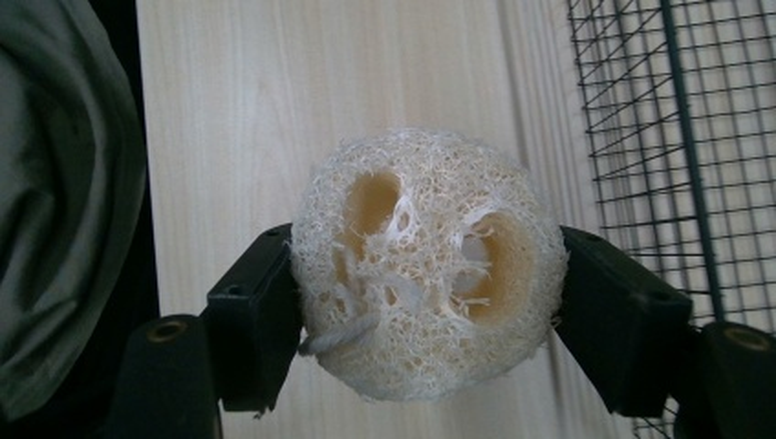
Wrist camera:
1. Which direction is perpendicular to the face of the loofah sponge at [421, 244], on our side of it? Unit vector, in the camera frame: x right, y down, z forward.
[0.04, -0.14, -0.99]
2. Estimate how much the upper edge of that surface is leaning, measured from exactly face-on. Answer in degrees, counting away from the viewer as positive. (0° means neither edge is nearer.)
5
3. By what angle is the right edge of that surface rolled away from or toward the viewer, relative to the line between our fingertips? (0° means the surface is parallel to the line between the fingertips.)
Away by 2 degrees.
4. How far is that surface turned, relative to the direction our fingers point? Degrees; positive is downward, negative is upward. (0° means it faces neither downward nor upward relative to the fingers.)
-26
